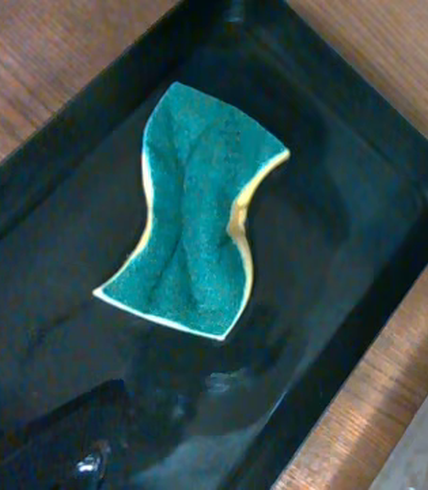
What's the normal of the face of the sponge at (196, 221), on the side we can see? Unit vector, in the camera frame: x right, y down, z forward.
[0.03, -0.10, -0.99]

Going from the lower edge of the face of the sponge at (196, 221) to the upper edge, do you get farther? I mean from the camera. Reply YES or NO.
YES

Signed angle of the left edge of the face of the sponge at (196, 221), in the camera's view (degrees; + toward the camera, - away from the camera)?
0

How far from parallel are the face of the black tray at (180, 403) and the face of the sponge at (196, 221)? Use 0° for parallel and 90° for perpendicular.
1°

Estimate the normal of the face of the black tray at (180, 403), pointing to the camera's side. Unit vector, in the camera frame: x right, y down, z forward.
[0.04, -0.08, -1.00]

